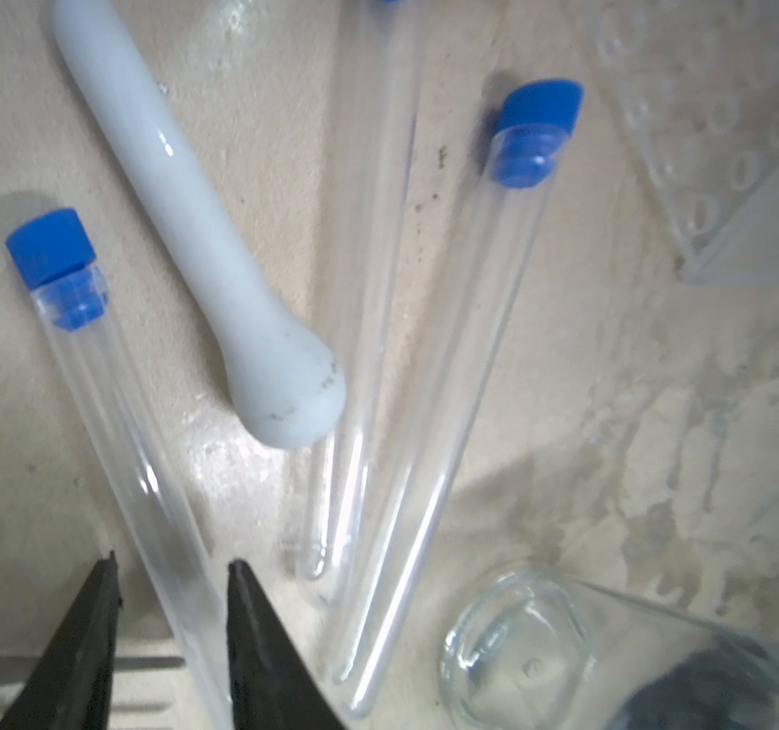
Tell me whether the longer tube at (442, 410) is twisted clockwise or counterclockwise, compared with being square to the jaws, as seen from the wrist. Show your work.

Ends: upper (549, 80); lower (344, 710)
Axis, lower to upper (right, down, forward): [0.29, -0.96, 0.05]
Fingers: [-0.43, -0.47, 0.77]
Result: clockwise

